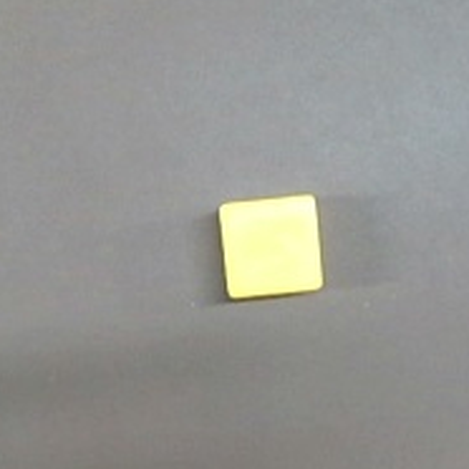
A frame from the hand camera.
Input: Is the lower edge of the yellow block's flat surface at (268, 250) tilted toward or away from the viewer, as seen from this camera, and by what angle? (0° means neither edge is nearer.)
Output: 3 degrees away from the viewer.
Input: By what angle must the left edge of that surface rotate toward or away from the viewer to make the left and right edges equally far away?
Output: 0 degrees.
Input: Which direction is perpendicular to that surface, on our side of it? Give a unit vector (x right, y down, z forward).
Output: (-0.04, 0.04, -1.00)
